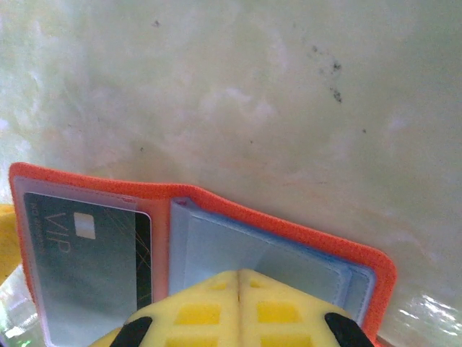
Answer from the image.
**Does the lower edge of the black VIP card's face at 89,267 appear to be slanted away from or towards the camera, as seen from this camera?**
away from the camera

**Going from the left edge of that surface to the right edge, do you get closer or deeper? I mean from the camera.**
closer

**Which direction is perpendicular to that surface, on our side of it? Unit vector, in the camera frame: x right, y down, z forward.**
(-0.21, 0.30, -0.93)

